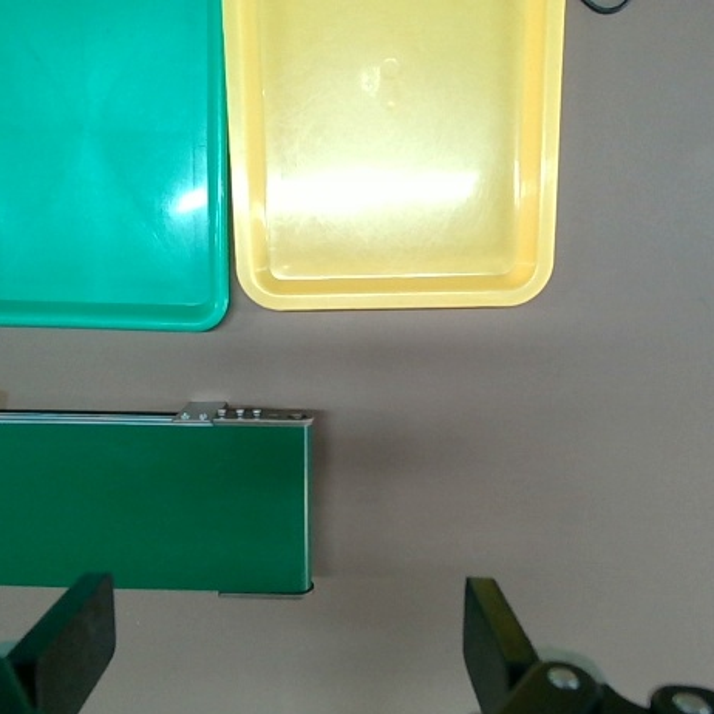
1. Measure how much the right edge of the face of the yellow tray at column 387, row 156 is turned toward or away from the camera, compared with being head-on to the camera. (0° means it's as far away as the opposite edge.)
Away from the camera by 3 deg.
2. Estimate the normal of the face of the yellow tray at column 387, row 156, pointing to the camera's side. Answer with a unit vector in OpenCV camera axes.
[0.00, 0.18, -0.98]
